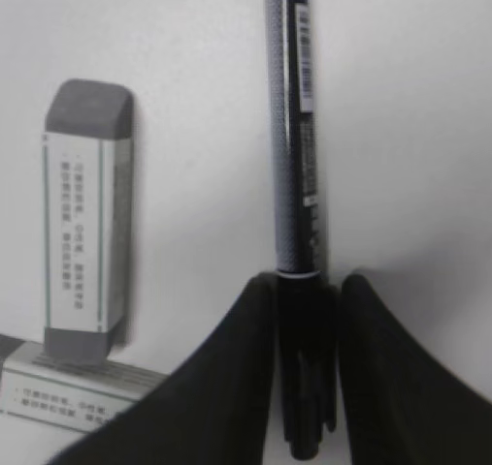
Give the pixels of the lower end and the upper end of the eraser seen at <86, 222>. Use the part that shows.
<84, 364> and <87, 80>
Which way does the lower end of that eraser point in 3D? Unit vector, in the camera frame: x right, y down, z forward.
(-0.07, 0.96, 0.25)
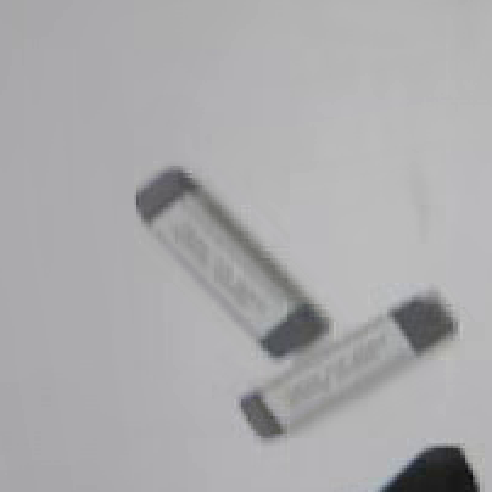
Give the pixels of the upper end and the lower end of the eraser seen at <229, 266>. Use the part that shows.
<150, 180> and <305, 348>
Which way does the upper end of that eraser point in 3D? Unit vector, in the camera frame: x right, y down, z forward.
(-0.63, -0.76, 0.19)
